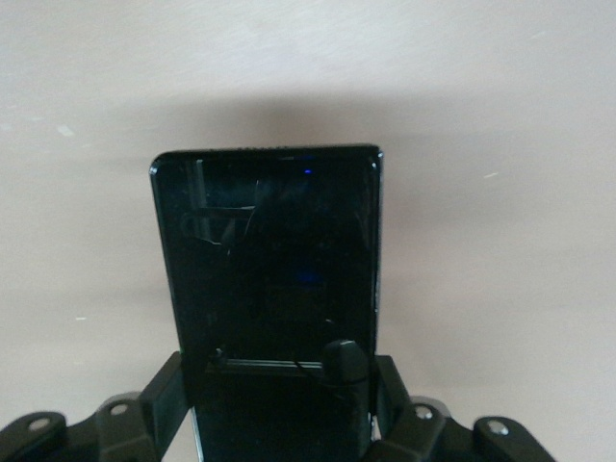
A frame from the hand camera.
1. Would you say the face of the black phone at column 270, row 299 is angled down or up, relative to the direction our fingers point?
Down
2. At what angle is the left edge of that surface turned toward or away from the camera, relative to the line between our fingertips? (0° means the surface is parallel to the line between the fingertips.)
4 degrees away
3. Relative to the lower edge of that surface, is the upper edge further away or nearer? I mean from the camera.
Nearer
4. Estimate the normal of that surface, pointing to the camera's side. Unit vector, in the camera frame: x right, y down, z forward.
[-0.06, 0.28, -0.96]
